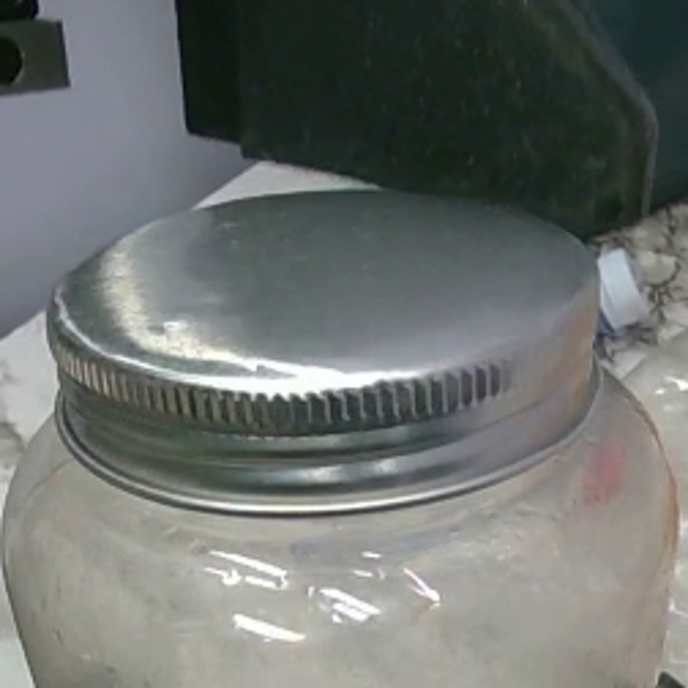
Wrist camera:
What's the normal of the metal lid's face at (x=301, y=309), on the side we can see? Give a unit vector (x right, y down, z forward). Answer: [-0.06, -0.91, -0.40]
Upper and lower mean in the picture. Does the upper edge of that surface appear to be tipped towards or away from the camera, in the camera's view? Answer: Away.
